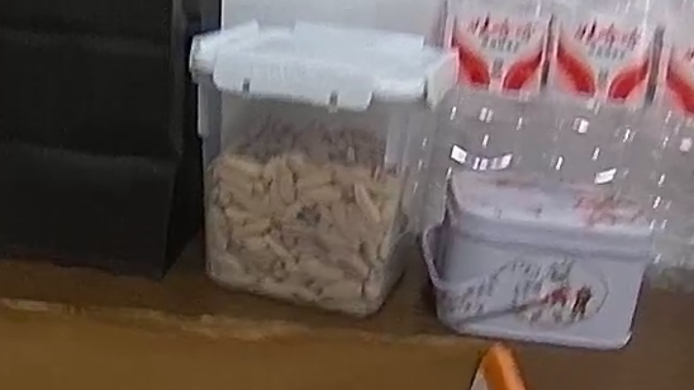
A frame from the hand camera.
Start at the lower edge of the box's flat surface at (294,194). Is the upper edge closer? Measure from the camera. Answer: yep
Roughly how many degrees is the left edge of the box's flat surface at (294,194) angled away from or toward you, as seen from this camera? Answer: 17 deg away
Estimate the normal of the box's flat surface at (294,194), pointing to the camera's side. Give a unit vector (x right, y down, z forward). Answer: x=-0.23, y=0.30, z=-0.93
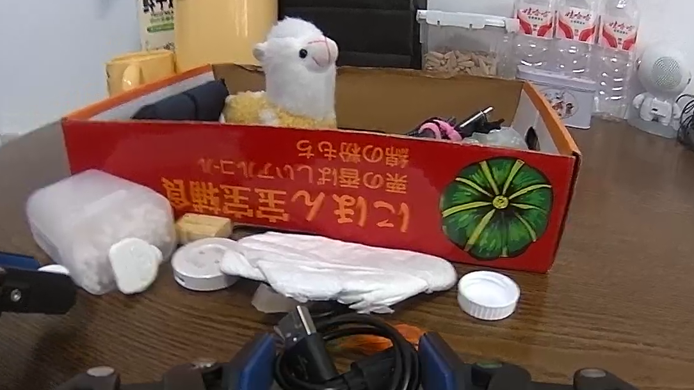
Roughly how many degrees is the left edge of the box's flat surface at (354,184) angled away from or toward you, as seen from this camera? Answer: 14 deg away
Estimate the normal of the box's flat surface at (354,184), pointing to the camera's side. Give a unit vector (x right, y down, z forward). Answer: x=-0.23, y=0.42, z=-0.88
